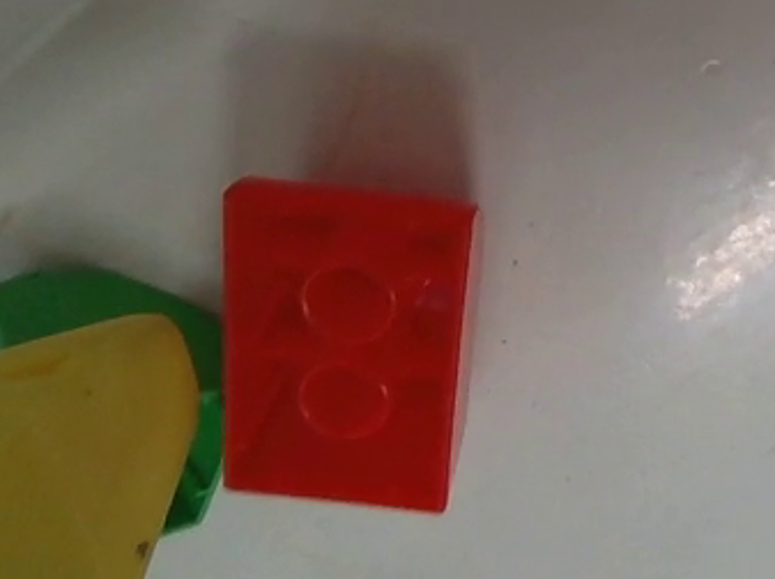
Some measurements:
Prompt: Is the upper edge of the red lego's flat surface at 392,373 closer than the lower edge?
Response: Yes.

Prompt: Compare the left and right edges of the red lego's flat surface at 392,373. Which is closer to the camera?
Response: The right edge.

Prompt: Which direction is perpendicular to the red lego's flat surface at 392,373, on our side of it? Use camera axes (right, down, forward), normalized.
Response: x=-0.18, y=0.52, z=-0.84

